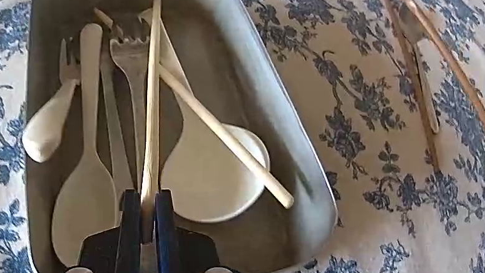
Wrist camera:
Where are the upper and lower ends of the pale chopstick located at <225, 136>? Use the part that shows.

<158, 68> and <292, 205>

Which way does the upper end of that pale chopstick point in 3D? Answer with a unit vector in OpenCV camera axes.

[-0.63, -0.62, 0.46]

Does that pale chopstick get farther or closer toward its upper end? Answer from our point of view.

Farther.

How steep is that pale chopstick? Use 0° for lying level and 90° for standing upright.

10 deg.

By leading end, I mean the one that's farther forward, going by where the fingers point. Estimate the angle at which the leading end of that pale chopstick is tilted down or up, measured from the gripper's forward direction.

Up by 26 deg.

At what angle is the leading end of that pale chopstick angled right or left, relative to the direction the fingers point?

Left by 32 deg.

